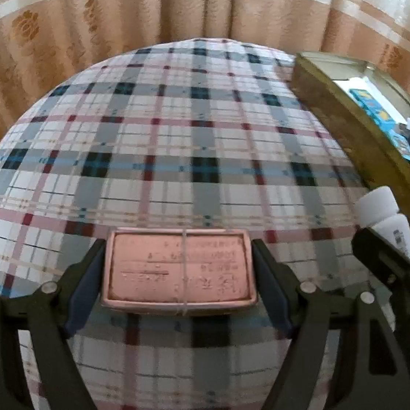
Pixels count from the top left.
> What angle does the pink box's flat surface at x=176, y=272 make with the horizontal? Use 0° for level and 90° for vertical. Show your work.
Normal (right, down, forward): [0.14, -0.51, -0.85]
Up: [0.14, -0.50, -0.85]
Result: 0°
